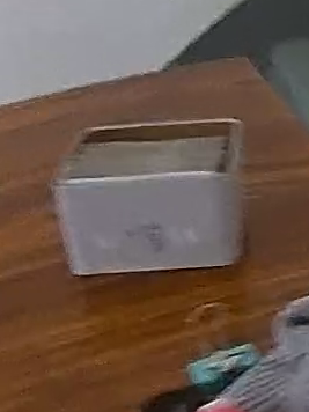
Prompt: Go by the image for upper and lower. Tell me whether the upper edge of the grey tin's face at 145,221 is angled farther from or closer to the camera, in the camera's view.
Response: Closer to the camera

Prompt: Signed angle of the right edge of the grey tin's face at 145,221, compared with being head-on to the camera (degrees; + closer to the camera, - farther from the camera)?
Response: 11

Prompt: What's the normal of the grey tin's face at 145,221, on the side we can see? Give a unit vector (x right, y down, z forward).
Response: (-0.16, 0.47, -0.87)

